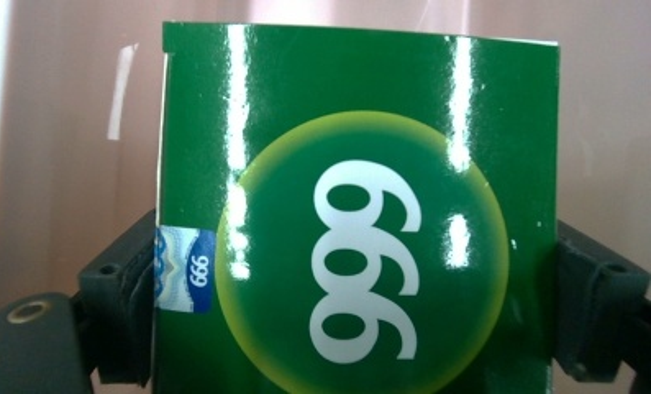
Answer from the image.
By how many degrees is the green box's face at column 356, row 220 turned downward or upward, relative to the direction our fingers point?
18 degrees upward.
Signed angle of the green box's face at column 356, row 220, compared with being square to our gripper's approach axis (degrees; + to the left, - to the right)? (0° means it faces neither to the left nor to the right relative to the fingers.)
0
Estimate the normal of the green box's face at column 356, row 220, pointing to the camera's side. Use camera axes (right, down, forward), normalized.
[0.06, -0.01, -1.00]
